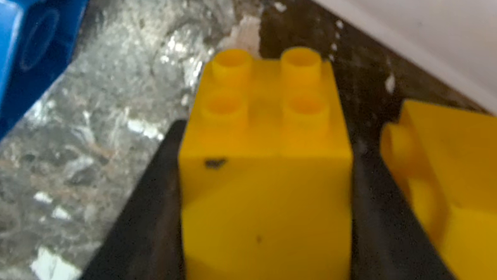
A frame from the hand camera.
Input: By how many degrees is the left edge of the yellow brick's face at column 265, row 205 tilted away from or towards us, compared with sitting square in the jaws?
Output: 1 degree away from us
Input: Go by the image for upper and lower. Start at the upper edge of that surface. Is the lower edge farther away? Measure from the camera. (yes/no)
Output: Yes
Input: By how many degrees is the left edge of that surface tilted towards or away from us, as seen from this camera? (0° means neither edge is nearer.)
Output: 0 degrees
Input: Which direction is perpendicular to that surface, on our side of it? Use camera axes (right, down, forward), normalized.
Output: [-0.03, 0.55, -0.83]
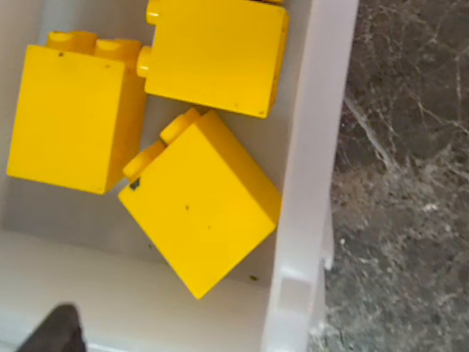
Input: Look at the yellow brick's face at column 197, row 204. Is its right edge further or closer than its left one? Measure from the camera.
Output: Closer
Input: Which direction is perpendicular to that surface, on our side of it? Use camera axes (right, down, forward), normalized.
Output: [-0.17, 0.22, -0.96]
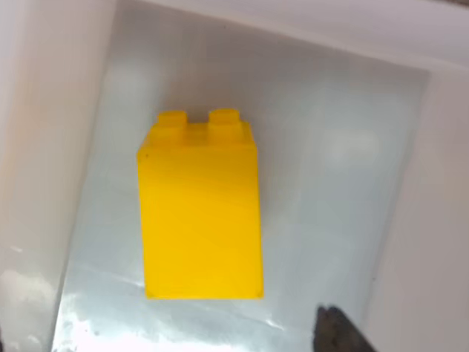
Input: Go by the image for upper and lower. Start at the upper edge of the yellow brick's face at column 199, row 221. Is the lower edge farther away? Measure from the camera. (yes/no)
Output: Yes
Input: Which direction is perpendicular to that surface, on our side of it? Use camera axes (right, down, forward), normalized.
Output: [0.03, 0.28, -0.96]
